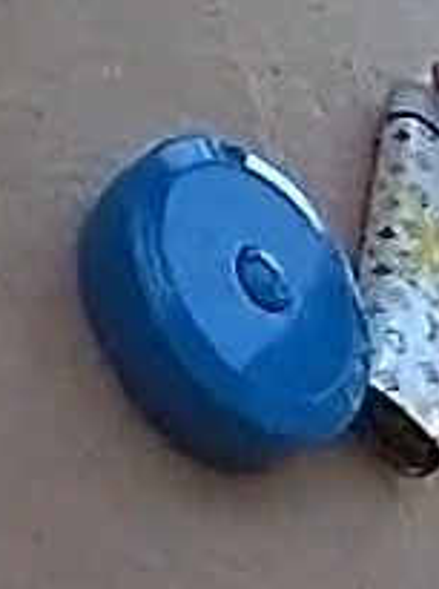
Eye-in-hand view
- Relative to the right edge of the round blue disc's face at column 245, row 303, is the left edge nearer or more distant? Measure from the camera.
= Nearer
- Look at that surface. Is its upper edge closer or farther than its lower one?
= Farther
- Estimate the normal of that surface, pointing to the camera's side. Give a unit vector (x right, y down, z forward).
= x=0.66, y=-0.40, z=-0.64
